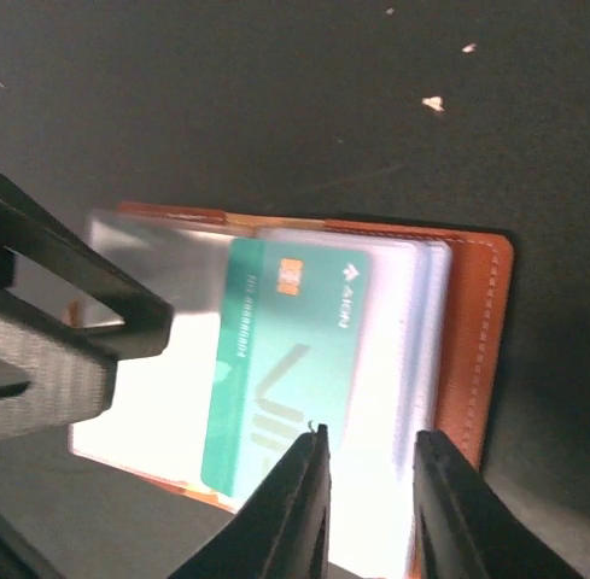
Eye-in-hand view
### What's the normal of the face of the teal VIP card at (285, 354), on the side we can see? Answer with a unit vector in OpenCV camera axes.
(-0.56, -0.06, -0.83)

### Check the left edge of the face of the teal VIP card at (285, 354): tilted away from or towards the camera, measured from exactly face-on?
Away

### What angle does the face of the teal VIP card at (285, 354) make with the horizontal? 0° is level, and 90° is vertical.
2°

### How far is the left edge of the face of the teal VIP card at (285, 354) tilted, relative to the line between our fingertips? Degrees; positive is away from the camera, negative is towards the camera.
25

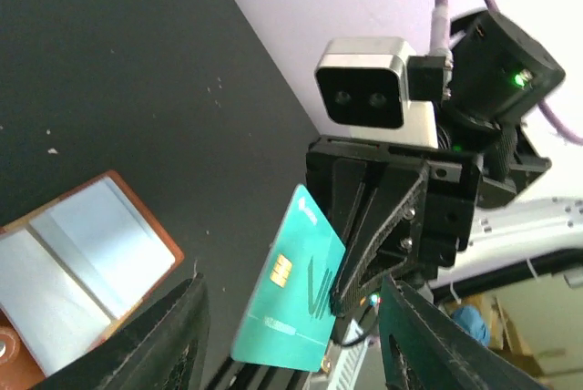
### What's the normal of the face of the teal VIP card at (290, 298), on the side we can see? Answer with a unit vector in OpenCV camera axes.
(0.86, 0.17, -0.47)

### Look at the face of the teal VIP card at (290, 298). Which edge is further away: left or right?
The right edge

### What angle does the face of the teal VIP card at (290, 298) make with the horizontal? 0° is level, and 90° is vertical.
35°

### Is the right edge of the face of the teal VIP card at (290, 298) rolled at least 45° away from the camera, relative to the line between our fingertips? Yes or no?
Yes

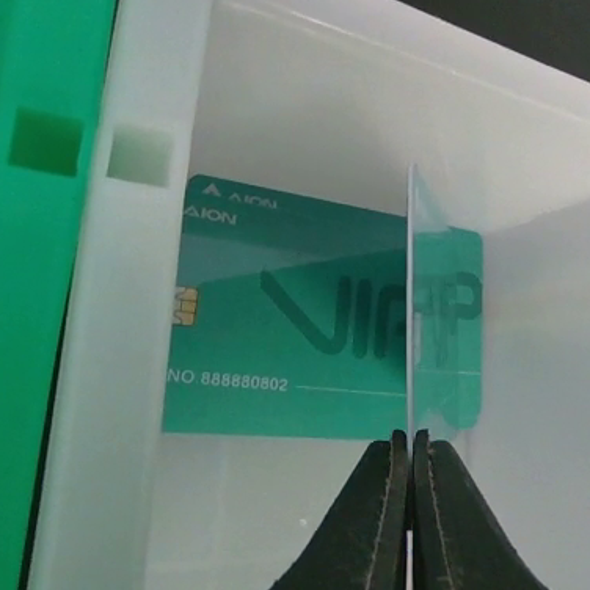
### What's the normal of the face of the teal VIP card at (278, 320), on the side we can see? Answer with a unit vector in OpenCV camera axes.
(0.35, -0.13, -0.93)

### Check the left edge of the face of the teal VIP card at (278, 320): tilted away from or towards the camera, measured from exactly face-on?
Towards

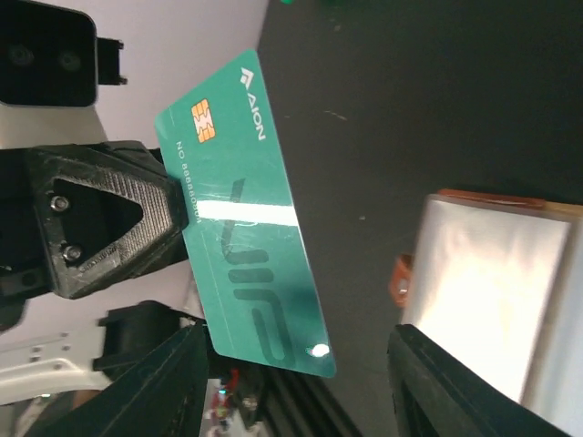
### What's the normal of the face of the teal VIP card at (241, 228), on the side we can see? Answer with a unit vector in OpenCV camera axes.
(-0.63, 0.20, -0.75)

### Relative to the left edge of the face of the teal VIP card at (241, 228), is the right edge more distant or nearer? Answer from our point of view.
Nearer

